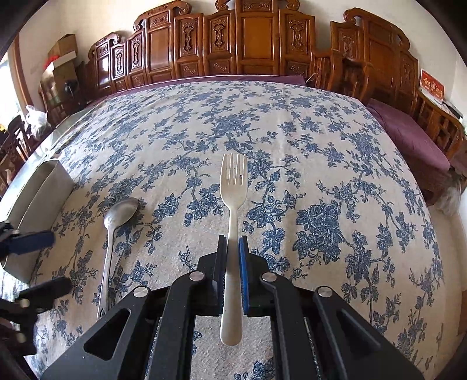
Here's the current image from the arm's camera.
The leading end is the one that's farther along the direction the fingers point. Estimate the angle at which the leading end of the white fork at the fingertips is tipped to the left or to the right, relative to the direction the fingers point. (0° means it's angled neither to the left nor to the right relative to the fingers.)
0°

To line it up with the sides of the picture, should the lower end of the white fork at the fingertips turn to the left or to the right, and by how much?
0°

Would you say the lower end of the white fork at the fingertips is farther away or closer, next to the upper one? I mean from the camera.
closer

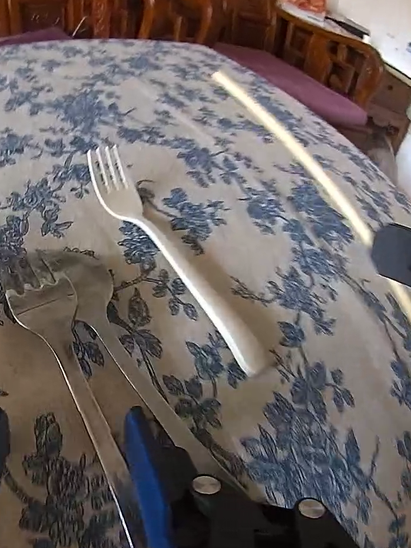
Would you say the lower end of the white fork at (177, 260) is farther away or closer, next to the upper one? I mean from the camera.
closer

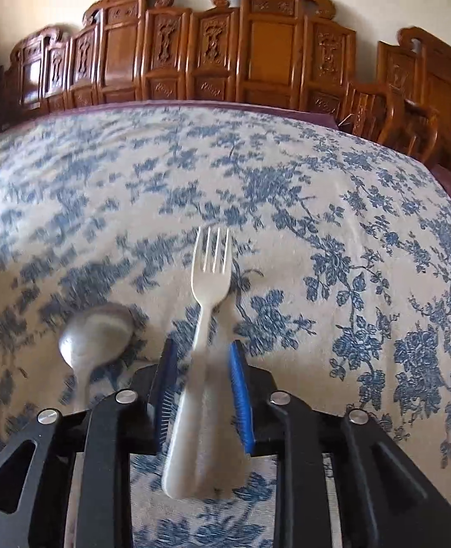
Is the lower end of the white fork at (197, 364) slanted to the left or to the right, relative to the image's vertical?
to the left

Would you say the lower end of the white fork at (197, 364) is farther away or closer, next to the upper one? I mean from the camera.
closer

